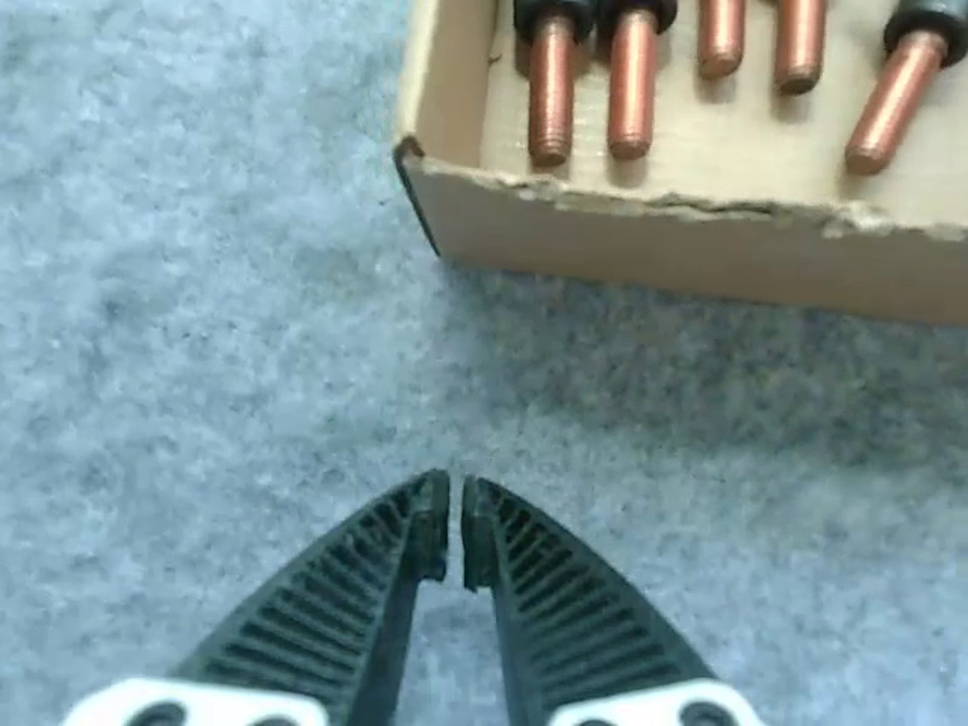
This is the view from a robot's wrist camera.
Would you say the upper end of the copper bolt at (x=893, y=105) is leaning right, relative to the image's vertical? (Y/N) Y
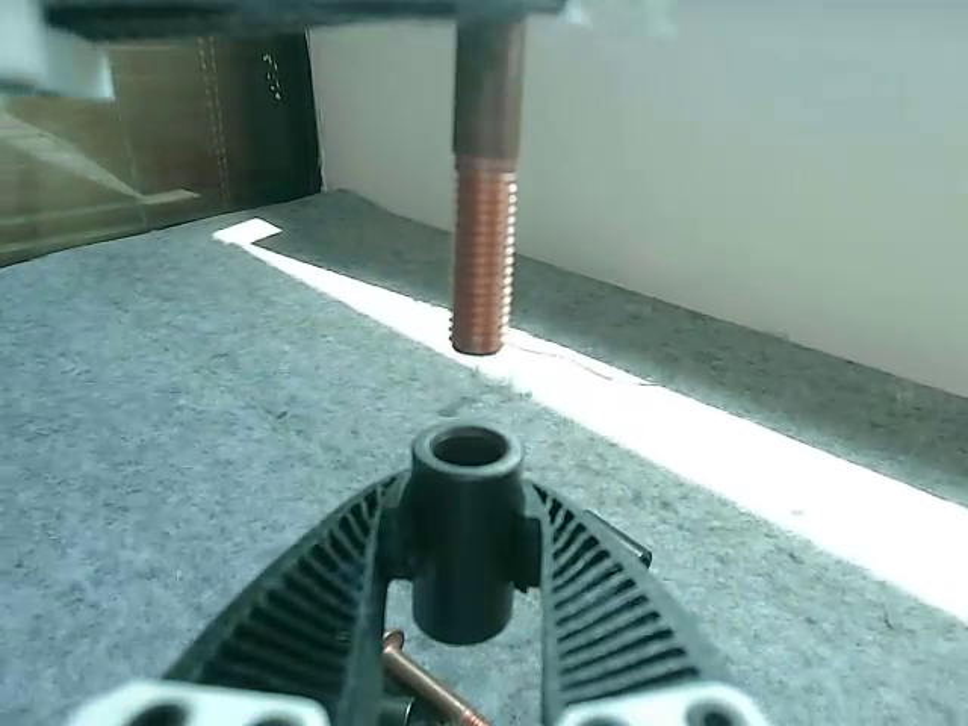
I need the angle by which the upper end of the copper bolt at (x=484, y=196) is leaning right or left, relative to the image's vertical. Right by 3 deg.
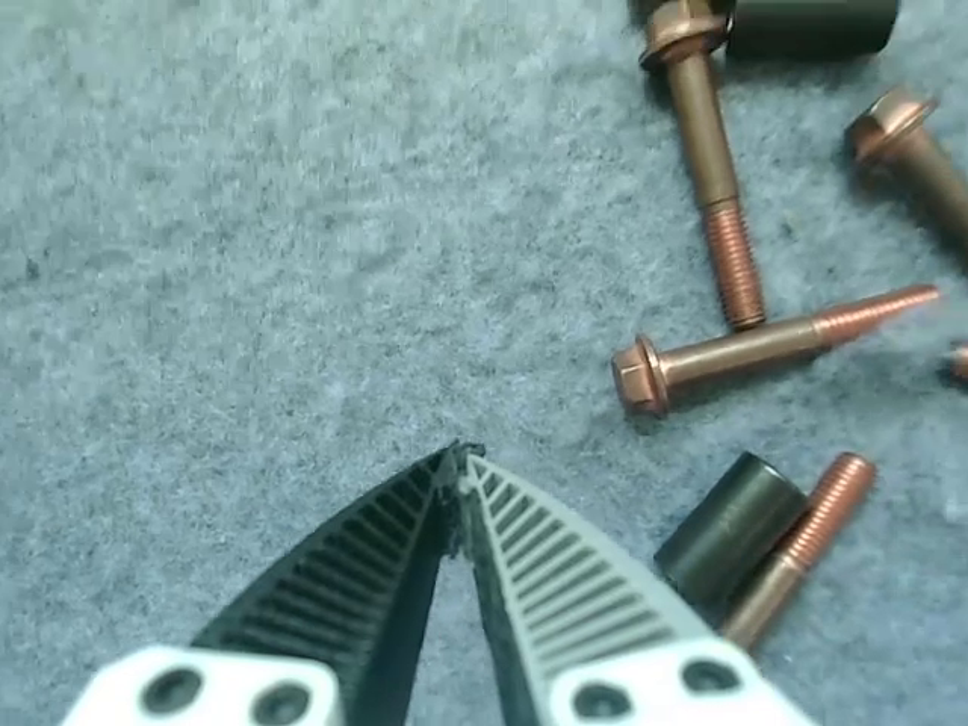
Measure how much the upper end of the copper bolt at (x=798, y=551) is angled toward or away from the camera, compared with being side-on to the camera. Away by 2 deg.
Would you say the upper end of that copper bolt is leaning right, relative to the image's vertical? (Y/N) Y
